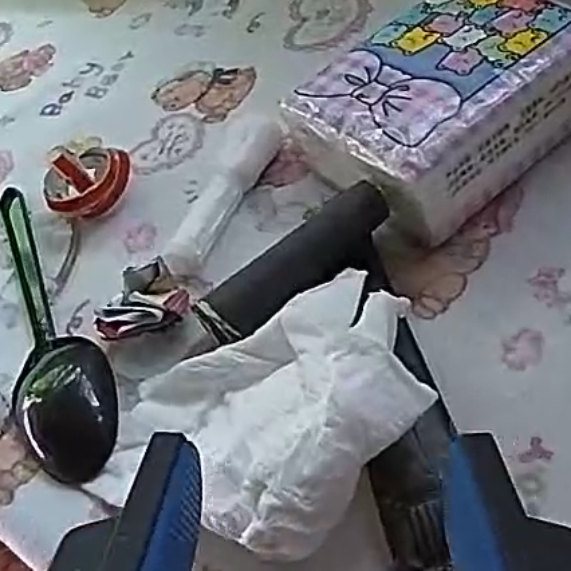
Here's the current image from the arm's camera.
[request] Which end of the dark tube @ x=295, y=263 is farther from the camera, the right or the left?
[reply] right
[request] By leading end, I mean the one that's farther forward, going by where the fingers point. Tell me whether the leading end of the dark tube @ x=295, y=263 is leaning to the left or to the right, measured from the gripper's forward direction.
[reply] right
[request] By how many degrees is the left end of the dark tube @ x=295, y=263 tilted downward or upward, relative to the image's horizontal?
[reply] 37° down
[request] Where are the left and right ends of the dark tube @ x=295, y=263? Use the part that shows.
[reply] x=207, y=330 and x=384, y=197
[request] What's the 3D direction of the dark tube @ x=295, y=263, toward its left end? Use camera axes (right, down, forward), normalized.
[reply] (-0.79, 0.59, -0.17)
